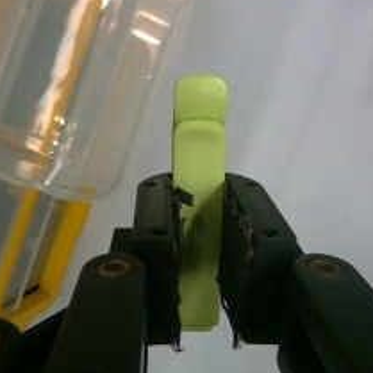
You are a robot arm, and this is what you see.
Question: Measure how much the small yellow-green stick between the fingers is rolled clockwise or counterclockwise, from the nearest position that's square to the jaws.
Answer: Counterclockwise by 2 degrees

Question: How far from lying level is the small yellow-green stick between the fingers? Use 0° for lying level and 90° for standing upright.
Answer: 19 degrees

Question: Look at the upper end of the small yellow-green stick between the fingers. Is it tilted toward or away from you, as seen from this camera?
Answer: Toward me

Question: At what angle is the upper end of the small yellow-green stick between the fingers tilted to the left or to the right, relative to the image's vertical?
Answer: 0 degrees

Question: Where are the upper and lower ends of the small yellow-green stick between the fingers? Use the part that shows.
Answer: x=201, y=75 and x=200, y=331

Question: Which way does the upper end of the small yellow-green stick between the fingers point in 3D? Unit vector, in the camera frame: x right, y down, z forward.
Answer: [-0.01, -0.96, -0.29]

